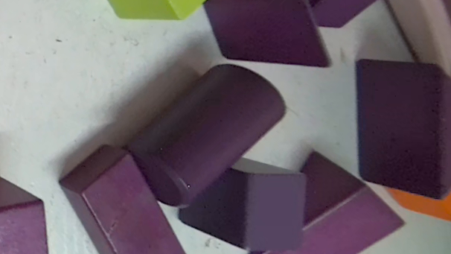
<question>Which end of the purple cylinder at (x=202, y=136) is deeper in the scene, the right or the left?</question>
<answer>right</answer>
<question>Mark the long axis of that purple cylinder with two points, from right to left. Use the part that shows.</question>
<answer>(x=263, y=77) and (x=145, y=189)</answer>
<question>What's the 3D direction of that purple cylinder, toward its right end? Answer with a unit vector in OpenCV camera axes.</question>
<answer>[0.56, -0.66, 0.50]</answer>
